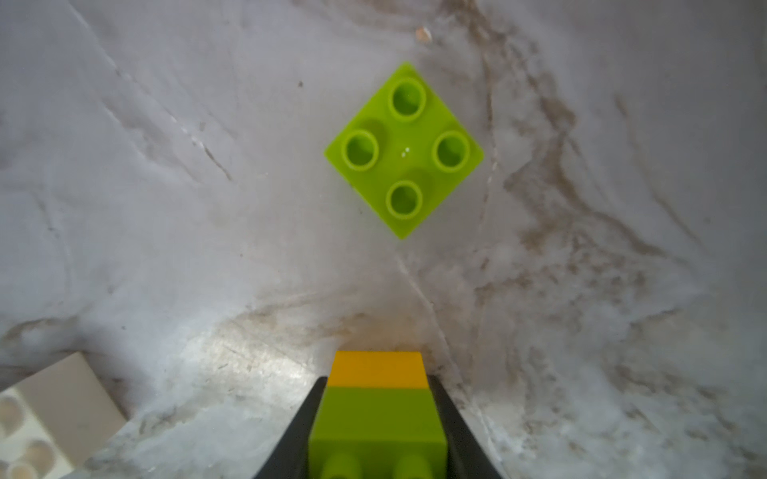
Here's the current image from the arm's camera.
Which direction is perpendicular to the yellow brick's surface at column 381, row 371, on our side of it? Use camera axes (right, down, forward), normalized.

x=0.04, y=-0.99, z=-0.10

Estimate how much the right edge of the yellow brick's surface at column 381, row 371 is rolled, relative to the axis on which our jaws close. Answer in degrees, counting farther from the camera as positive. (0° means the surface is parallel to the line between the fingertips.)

1

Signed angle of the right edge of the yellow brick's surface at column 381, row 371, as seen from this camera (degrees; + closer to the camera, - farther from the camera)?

-4

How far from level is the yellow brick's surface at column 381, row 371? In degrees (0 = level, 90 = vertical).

87 degrees

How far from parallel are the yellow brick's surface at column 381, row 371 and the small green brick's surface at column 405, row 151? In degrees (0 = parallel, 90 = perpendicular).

84 degrees

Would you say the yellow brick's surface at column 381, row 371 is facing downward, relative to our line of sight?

no

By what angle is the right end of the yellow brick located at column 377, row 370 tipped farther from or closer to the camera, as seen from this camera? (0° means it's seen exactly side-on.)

farther by 3 degrees

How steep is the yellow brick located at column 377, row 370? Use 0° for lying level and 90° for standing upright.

2 degrees

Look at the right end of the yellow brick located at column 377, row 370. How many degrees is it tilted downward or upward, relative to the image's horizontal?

down by 1 degree

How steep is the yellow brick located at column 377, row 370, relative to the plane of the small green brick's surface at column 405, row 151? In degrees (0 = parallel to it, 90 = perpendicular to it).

2 degrees

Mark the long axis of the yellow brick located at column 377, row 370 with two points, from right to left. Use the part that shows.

column 427, row 370 and column 328, row 369

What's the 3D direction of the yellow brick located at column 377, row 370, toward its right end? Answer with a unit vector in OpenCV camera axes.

x=1.00, y=0.03, z=0.06

